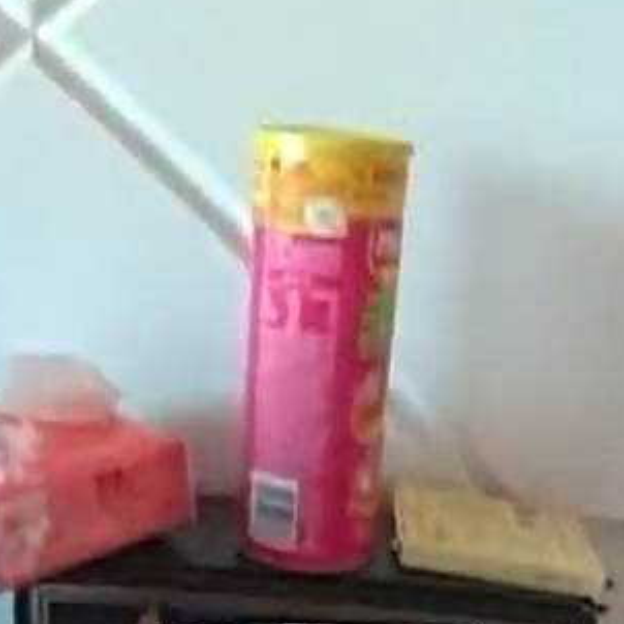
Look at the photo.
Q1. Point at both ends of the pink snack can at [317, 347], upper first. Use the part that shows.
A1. [328, 127] and [304, 569]

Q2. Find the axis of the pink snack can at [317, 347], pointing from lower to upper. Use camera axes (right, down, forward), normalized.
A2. x=0.06, y=-0.98, z=-0.21

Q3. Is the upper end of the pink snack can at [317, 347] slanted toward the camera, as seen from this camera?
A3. yes

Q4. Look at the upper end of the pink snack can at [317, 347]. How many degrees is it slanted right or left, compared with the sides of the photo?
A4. 3 degrees right

